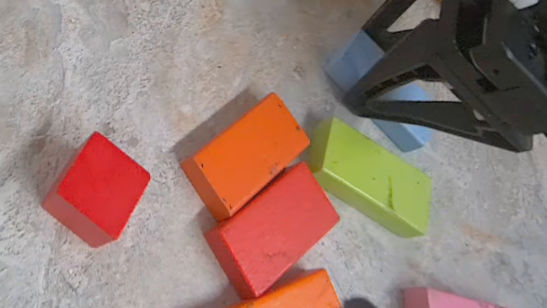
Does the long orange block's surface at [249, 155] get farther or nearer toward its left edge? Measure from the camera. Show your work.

Normal (right, down, forward): (0.50, -0.24, -0.83)
Result: nearer

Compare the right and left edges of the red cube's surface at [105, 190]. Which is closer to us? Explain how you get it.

Normal (right, down, forward): (0.50, -0.21, -0.84)
Result: left

